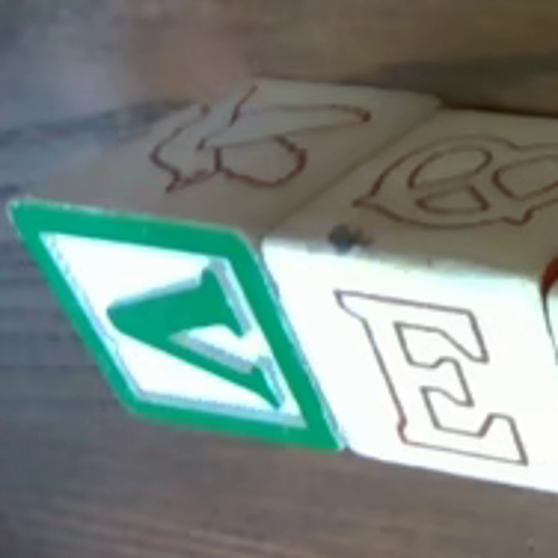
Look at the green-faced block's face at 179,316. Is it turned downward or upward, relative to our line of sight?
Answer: down
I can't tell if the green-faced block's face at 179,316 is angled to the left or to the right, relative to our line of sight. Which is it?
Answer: left
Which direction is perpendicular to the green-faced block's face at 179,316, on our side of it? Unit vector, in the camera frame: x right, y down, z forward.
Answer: [-0.65, 0.54, -0.53]
